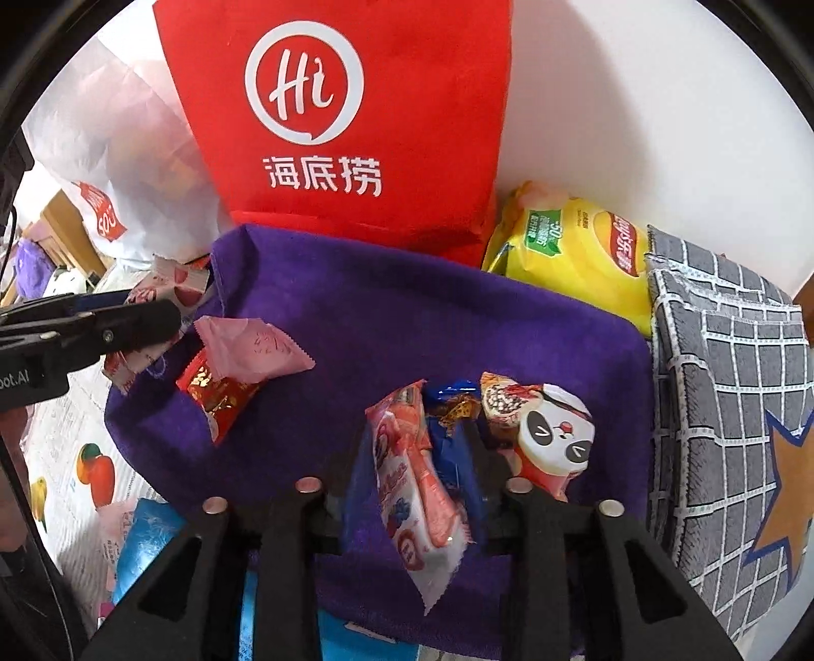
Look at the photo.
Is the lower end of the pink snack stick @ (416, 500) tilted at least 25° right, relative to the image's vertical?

No

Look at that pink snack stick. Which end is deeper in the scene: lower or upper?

Upper

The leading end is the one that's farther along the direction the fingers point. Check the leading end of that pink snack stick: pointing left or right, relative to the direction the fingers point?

Left

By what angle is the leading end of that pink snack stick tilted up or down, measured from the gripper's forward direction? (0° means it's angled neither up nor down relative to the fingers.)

28° up

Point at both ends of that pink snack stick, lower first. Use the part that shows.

(444, 609) and (390, 387)

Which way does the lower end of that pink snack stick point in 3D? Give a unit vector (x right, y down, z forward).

(0.20, 0.62, -0.76)

